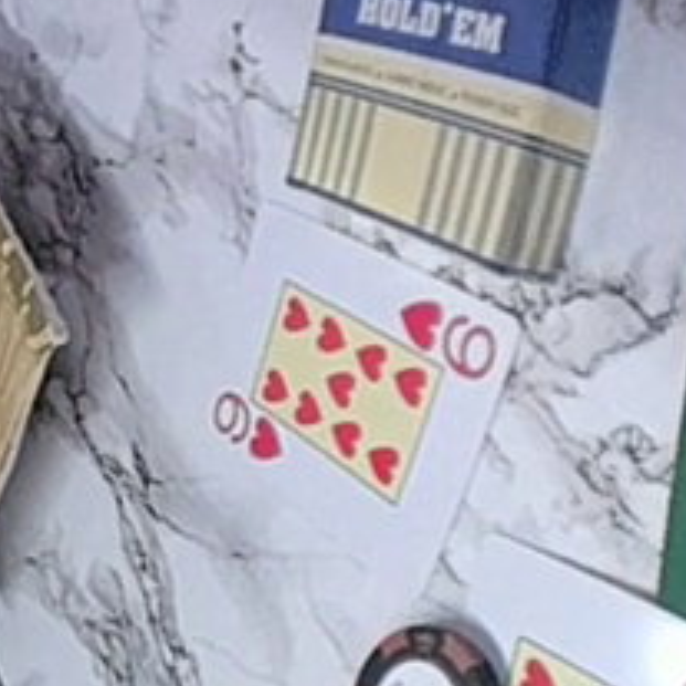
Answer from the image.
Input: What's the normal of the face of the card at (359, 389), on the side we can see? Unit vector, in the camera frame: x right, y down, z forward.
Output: [-0.70, -0.06, -0.71]
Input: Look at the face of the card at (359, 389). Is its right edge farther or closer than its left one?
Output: Closer.
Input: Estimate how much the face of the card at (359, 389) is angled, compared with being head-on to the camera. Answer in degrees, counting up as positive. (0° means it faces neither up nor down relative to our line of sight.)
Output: 4
